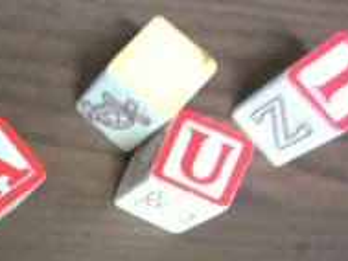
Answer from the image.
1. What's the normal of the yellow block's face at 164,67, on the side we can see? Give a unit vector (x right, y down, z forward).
(0.44, -0.36, -0.82)
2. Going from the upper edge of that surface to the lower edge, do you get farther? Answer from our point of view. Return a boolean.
False
